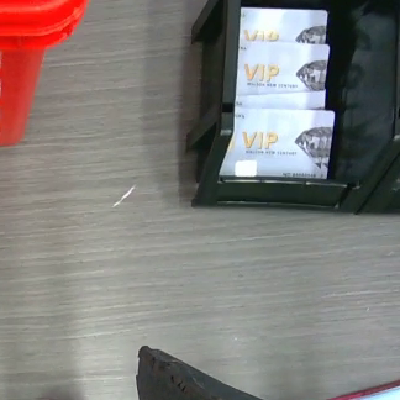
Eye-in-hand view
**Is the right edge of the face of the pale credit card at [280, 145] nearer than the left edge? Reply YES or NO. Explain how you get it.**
Normal (right, down, forward): [0.31, -0.09, -0.95]
Result: NO

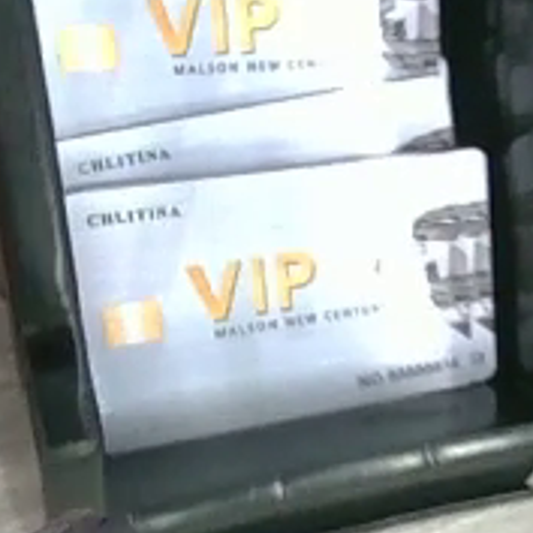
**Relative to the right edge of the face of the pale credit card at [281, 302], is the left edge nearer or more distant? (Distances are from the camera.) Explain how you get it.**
Normal (right, down, forward): [0.25, 0.06, -0.97]
Result: Nearer

